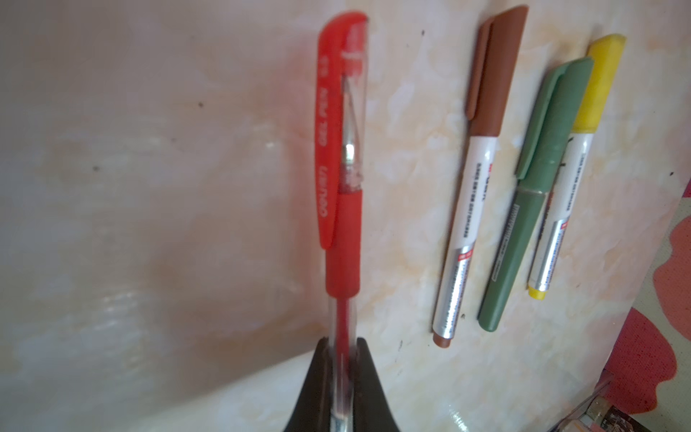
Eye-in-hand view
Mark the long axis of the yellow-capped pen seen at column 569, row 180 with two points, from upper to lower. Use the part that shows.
column 615, row 33 and column 532, row 297
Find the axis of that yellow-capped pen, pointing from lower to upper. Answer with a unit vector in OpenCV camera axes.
x=0.01, y=-0.93, z=-0.36
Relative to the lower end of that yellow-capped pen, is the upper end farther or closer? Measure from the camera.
closer
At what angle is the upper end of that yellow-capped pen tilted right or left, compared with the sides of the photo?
18 degrees right
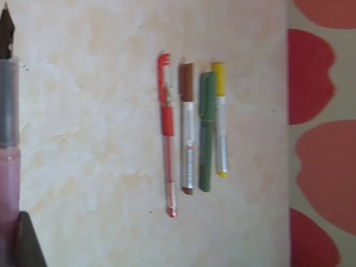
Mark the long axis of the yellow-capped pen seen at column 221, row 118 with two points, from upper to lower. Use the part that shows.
column 221, row 62 and column 221, row 177
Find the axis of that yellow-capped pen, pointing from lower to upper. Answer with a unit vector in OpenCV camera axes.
x=0.04, y=-0.98, z=-0.21
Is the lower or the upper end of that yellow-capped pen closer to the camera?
upper
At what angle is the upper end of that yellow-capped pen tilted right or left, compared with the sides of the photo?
0 degrees
